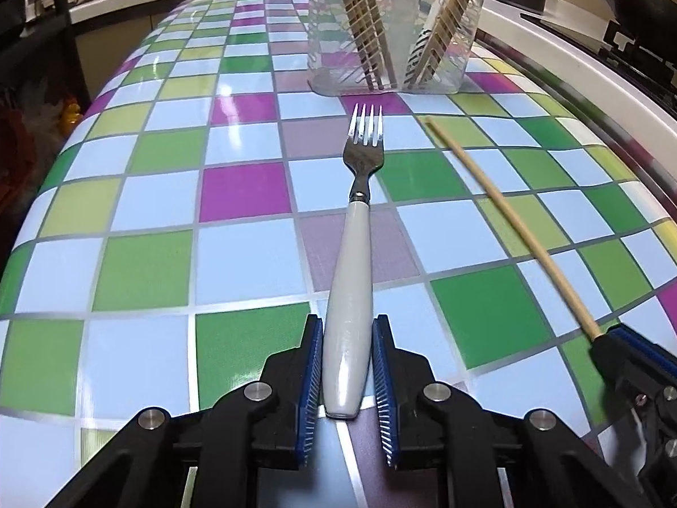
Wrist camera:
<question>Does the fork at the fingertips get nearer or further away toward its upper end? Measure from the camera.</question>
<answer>further away</answer>
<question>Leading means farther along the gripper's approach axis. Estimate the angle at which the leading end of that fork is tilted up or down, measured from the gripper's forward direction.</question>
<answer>up by 29°</answer>
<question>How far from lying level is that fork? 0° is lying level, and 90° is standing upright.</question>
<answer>4°</answer>
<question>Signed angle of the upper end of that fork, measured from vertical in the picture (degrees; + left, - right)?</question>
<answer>-5</answer>
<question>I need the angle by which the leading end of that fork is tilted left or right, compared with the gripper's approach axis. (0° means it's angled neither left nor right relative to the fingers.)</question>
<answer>right by 5°</answer>
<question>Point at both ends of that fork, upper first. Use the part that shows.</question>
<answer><367, 105> and <340, 419></answer>
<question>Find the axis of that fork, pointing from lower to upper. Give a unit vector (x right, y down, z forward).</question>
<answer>[0.10, -0.73, 0.68]</answer>
